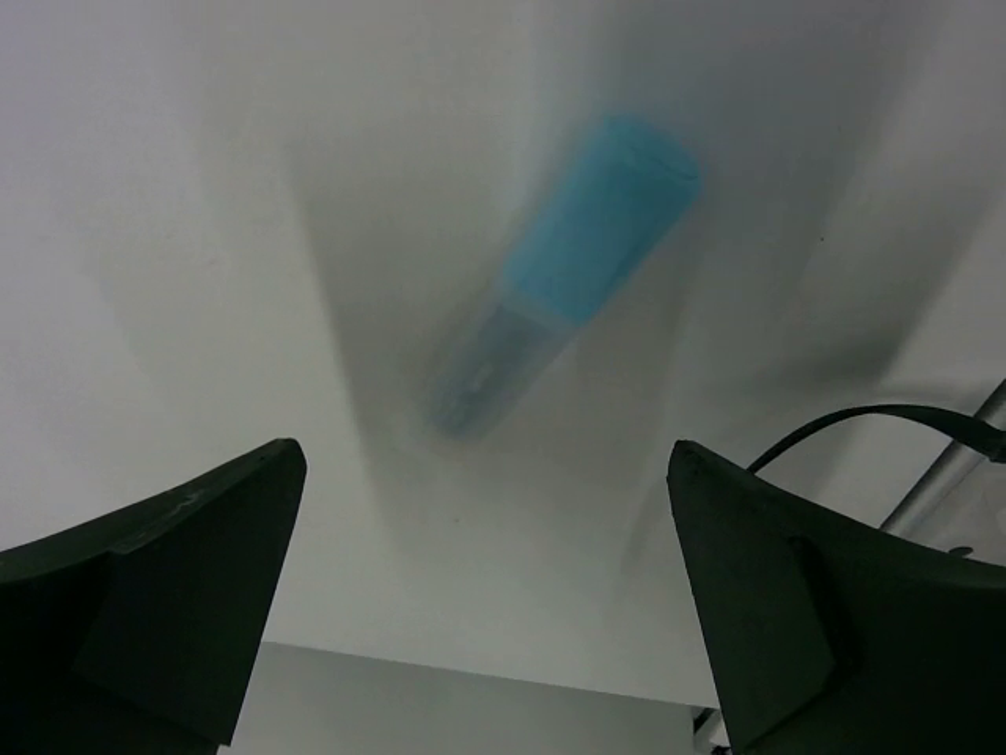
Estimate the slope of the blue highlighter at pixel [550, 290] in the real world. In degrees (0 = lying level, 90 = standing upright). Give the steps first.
Ends: upper [664, 134]; lower [445, 433]
Axis, lower to upper (right, down, forward): [0.43, -0.57, -0.70]
Up: [-0.15, 0.71, -0.68]
Result: 1°
